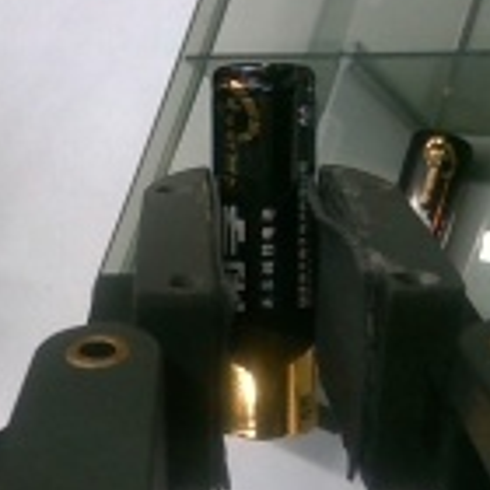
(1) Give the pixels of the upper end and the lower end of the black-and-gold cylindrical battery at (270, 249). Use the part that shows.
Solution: (258, 63) and (281, 435)
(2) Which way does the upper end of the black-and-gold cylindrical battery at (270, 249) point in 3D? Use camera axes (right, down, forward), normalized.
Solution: (-0.06, -1.00, -0.05)
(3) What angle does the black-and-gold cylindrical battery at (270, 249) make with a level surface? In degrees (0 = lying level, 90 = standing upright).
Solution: 23°.
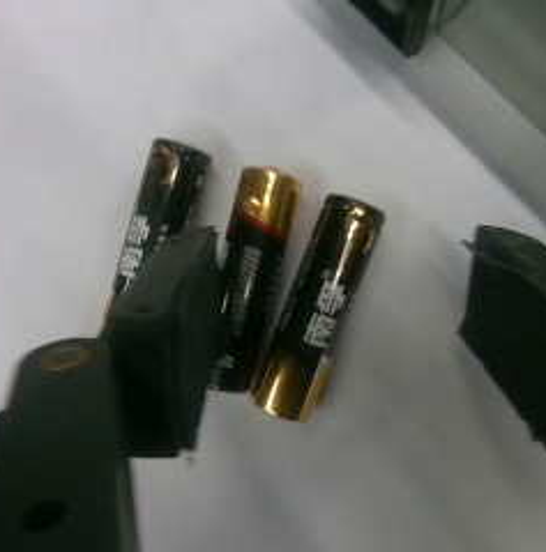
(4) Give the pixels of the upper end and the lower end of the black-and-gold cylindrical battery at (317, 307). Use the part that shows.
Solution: (358, 201) and (274, 416)
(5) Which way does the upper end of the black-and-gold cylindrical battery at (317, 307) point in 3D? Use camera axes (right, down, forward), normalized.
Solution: (0.36, -0.93, -0.06)
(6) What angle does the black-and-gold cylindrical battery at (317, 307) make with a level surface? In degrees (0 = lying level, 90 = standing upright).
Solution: 1°.
